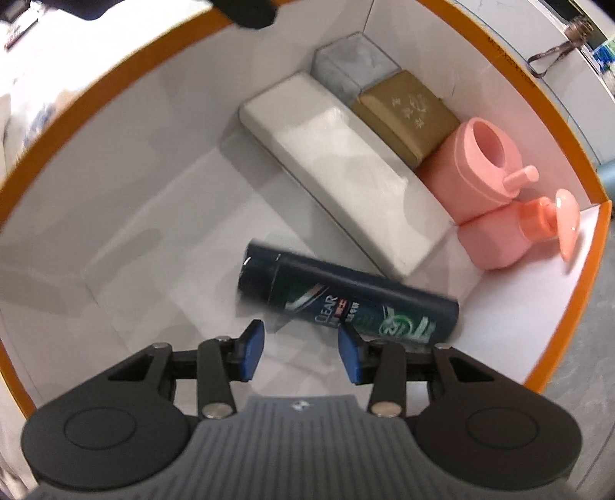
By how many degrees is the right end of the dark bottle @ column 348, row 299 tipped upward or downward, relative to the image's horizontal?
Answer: Downward by 15°.
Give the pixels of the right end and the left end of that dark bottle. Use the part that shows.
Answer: column 455, row 326 and column 240, row 269
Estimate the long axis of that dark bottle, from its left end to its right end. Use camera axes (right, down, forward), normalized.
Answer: x=0.96, y=0.27, z=0.02
